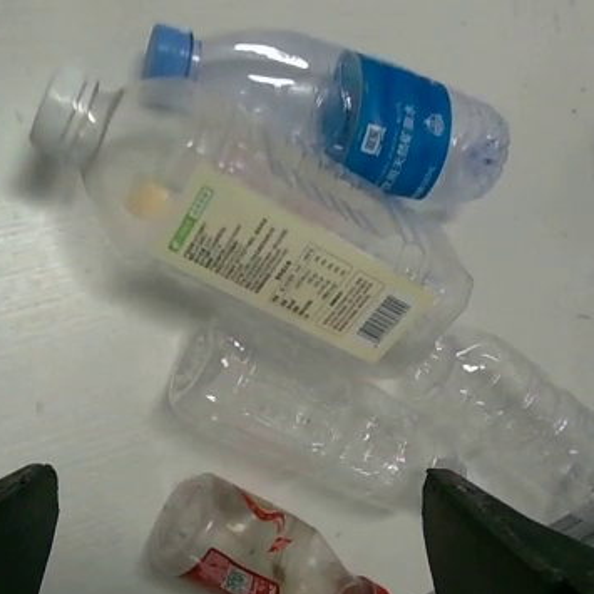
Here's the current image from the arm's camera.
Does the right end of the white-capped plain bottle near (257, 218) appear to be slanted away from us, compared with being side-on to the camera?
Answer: Yes.
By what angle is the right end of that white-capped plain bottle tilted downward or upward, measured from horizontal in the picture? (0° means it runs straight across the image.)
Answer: 31 deg downward.
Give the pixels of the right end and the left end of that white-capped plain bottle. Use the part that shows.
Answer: (449, 332) and (46, 94)
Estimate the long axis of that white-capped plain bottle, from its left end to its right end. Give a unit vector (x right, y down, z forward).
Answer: [0.84, 0.47, 0.29]
